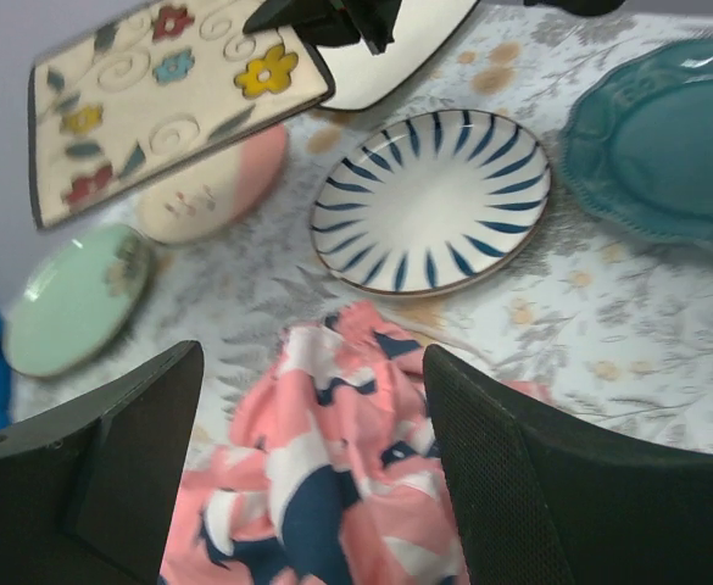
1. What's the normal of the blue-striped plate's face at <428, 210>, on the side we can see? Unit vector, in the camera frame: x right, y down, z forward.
(-0.33, -0.52, -0.79)
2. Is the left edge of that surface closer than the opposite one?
Nope.
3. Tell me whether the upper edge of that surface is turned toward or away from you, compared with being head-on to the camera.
Away.
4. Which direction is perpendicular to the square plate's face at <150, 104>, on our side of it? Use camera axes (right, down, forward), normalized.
(-0.14, -0.49, -0.86)
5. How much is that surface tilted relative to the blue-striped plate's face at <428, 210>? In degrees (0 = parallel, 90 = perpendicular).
12°.
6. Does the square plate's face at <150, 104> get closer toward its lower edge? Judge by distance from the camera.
Yep.
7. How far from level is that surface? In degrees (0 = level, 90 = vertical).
11°.
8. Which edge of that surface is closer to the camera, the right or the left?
Right.
